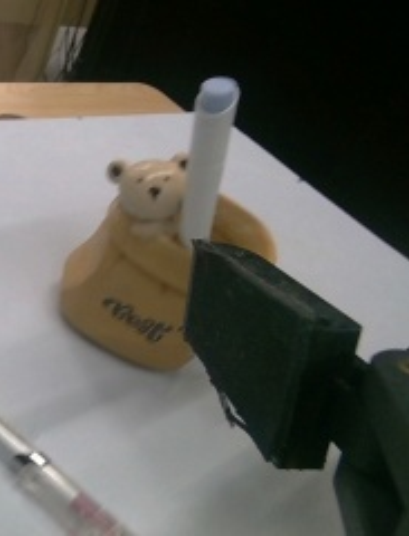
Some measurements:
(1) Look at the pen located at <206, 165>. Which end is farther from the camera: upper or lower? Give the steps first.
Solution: Ends: upper <221, 76>; lower <192, 247>
Axis, lower to upper (right, down, forward): [0.13, -0.65, -0.75]
Result: lower
